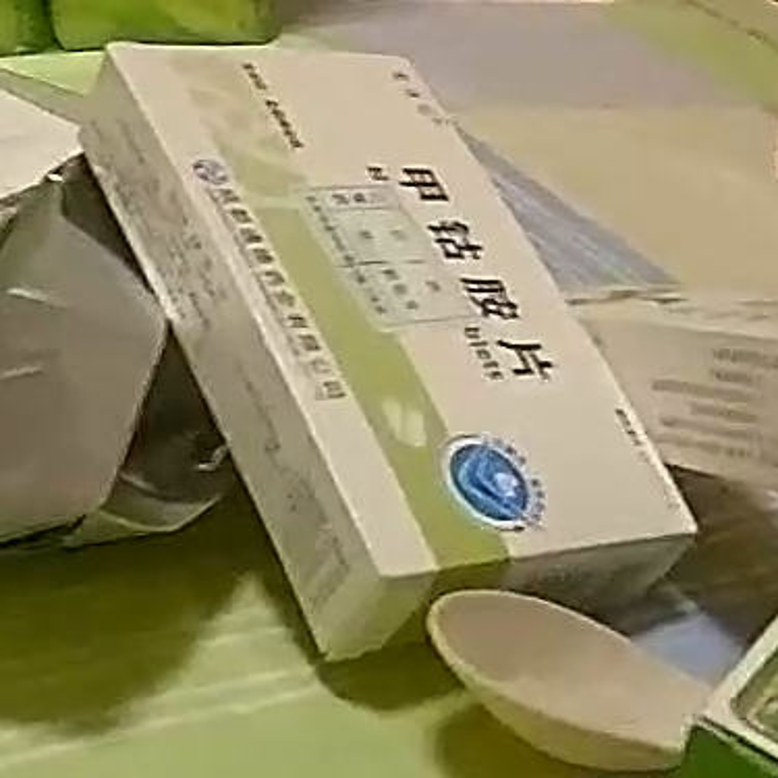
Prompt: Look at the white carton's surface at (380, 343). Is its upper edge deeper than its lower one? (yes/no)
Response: yes

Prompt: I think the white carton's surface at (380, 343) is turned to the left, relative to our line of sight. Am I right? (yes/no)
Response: no

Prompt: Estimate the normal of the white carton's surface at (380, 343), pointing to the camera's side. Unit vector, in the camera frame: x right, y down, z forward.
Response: x=0.42, y=-0.61, z=-0.67

